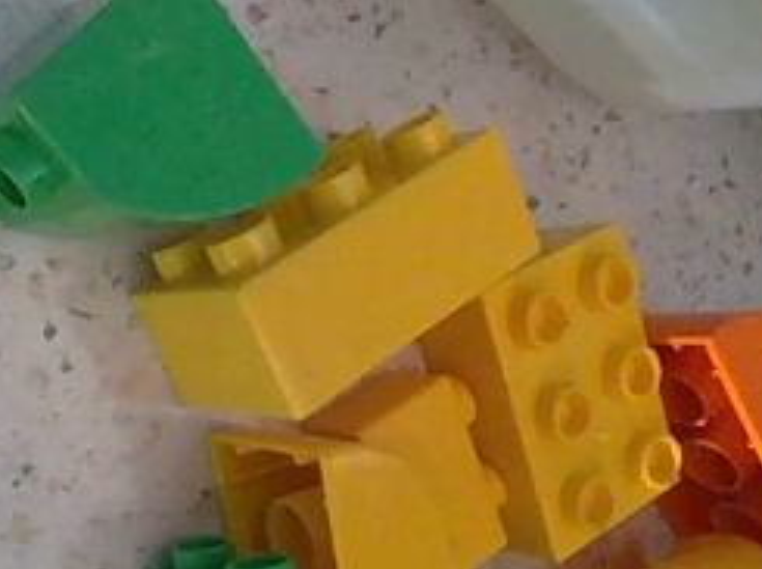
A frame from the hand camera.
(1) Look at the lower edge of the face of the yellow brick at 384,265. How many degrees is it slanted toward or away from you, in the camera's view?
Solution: toward me by 3 deg
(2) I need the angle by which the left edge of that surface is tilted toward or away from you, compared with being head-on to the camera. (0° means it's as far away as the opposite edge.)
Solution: toward me by 37 deg
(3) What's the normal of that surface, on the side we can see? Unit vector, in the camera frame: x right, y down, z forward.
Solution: (0.59, -0.03, -0.80)
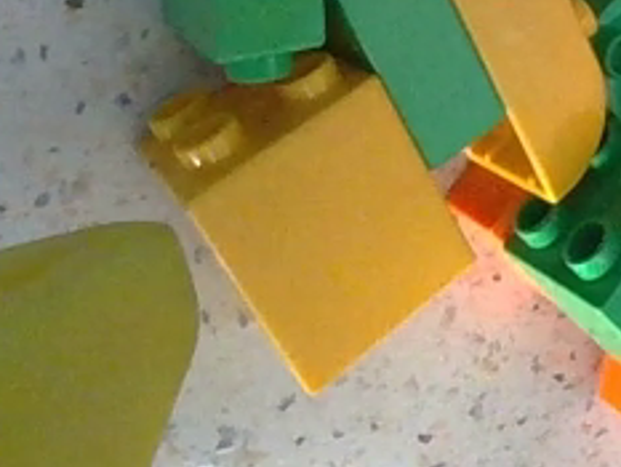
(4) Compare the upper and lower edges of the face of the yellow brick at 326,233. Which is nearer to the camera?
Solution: the upper edge
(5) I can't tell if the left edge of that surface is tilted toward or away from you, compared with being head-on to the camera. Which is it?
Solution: toward me
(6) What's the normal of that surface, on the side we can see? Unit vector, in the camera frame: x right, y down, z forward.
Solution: (0.33, 0.32, -0.89)
